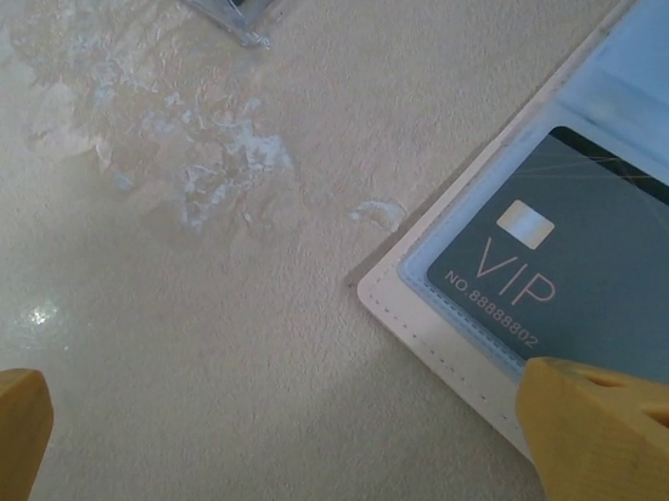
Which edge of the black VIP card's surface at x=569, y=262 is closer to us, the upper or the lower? The lower edge.
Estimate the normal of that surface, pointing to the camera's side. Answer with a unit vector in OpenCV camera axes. (-0.18, -0.22, -0.96)
